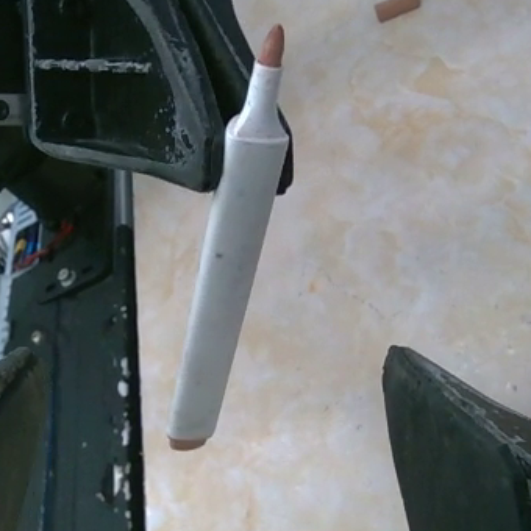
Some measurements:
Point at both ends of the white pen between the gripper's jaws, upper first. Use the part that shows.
(x=280, y=26) and (x=188, y=452)
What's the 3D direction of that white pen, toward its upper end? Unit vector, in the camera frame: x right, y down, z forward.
x=0.21, y=-0.85, z=-0.48
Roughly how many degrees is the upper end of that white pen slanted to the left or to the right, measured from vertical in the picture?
12° to the right.
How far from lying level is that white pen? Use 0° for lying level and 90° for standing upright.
43°.
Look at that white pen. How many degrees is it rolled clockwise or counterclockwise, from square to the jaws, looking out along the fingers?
11° clockwise.
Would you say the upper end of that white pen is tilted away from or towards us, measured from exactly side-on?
Towards us.
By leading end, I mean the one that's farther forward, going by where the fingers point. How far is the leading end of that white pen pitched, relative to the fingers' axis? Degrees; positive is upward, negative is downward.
71
